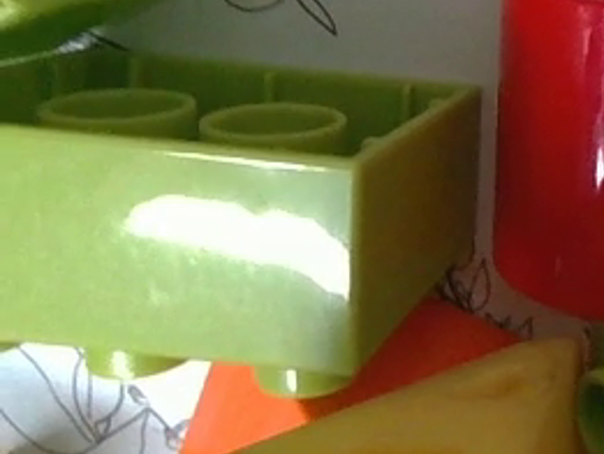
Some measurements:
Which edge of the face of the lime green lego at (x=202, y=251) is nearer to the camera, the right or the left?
right
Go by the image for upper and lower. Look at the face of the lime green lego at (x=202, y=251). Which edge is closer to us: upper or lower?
upper
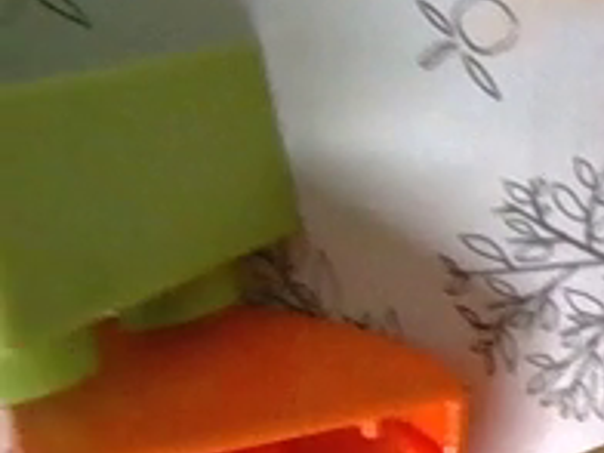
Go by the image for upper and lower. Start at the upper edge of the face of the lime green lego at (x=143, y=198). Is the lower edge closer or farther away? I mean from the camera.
closer
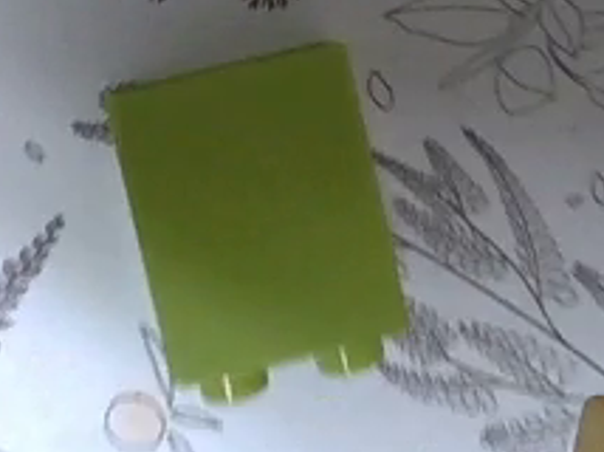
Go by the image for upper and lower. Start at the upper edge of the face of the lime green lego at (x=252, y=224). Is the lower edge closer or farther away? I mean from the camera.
farther away
